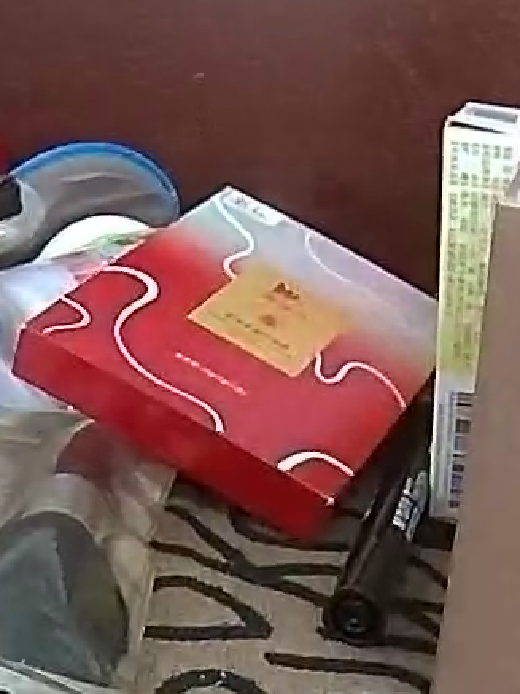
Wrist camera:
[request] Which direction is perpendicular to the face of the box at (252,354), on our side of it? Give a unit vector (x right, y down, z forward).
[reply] x=0.32, y=-0.77, z=-0.55
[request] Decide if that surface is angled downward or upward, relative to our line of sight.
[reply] Up.
